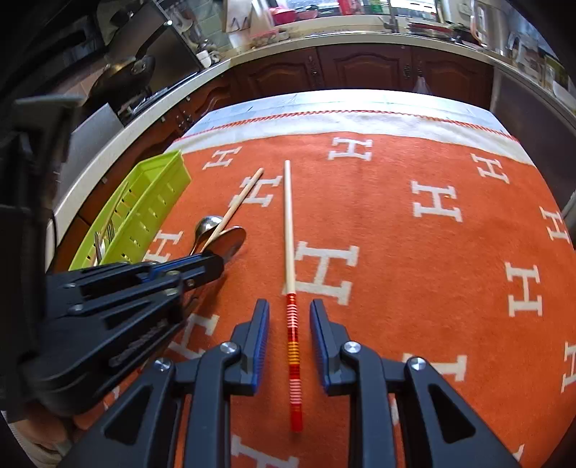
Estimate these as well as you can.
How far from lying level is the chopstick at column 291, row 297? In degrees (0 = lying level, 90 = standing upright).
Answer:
1°
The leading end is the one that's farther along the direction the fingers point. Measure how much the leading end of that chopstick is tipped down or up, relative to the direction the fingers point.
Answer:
42° up
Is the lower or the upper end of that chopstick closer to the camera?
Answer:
lower
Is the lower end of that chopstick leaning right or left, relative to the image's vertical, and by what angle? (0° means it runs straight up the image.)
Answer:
2° right
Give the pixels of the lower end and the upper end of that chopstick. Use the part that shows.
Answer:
column 296, row 431 and column 286, row 160
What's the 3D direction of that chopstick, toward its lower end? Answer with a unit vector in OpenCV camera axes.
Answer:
(0.03, 0.80, -0.59)
